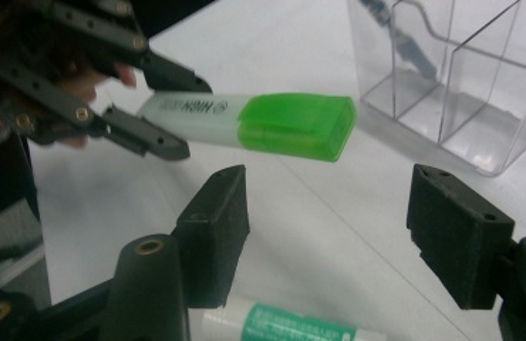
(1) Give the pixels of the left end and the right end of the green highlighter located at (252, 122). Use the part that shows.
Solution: (140, 111) and (353, 131)
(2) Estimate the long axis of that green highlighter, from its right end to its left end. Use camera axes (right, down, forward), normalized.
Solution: (-0.76, -0.16, 0.63)
